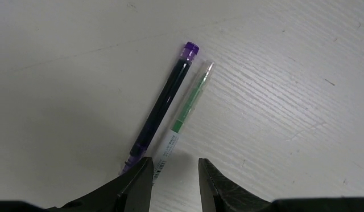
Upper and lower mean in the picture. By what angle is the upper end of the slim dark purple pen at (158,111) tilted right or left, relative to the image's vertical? right by 27°
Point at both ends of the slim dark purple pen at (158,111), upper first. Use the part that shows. (193,43) and (125,177)
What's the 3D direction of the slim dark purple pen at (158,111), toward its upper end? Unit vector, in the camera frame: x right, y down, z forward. [0.47, -0.88, 0.04]
